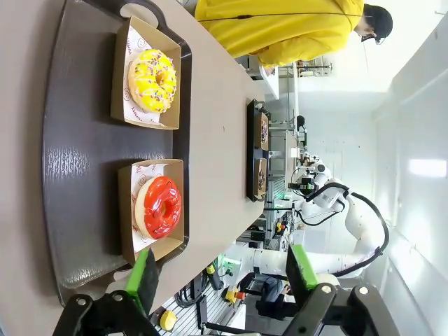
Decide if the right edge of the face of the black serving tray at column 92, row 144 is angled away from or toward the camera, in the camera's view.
away

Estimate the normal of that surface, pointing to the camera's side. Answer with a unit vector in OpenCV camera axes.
[0.93, 0.01, -0.37]

